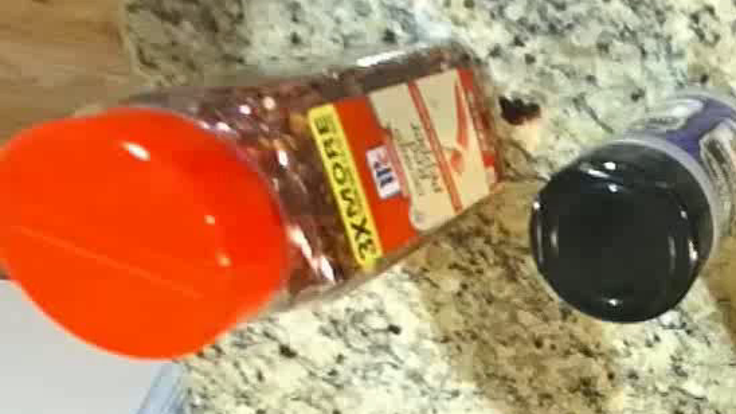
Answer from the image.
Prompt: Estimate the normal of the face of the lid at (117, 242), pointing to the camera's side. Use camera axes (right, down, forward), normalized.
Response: [-0.43, 0.25, -0.87]

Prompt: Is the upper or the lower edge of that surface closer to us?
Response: The upper edge.

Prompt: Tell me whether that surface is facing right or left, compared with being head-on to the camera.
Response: Left.

